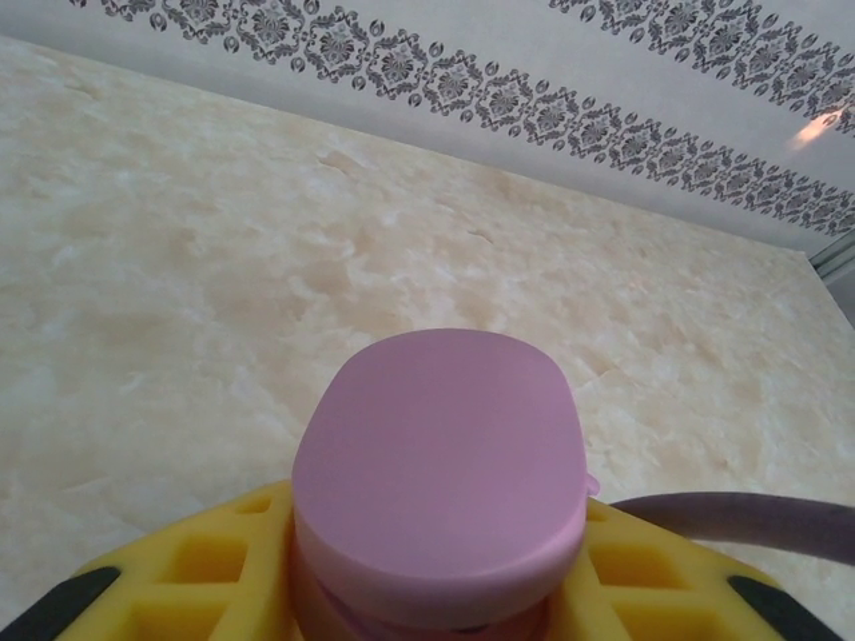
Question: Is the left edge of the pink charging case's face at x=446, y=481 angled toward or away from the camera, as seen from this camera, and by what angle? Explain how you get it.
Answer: Normal (right, down, forward): x=-0.01, y=-0.84, z=-0.55
Result: Toward by 1 degree

